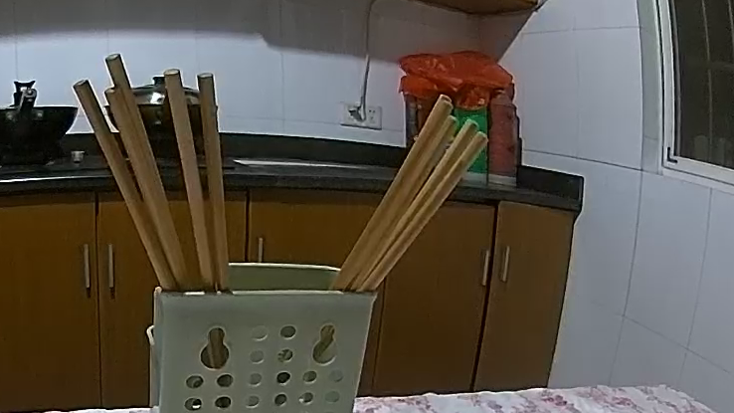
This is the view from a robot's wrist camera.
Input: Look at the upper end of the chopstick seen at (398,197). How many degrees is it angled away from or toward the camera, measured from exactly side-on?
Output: 5° toward the camera.
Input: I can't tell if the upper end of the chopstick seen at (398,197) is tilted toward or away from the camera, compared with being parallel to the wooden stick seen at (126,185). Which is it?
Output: Away from the camera.
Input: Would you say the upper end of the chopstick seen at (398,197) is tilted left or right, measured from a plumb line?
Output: Right.
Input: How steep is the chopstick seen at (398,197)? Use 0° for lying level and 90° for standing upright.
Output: 64°.
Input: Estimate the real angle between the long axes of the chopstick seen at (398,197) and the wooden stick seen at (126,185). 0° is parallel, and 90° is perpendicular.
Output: 44°.
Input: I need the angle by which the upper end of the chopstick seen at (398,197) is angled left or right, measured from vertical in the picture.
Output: 31° right.
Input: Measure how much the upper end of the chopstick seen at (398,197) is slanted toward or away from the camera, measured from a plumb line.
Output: 2° toward the camera.
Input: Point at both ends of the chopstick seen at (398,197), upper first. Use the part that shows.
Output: (453,102) and (340,291)
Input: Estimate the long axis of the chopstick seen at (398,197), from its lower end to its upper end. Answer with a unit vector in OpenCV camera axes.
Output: [0.52, -0.84, -0.12]
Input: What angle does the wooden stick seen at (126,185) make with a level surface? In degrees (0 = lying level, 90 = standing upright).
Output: 63°.
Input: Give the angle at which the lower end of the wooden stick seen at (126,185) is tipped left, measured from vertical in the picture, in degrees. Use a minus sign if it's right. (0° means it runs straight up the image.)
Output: -23
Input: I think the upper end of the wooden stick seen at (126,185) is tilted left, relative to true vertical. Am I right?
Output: Yep.
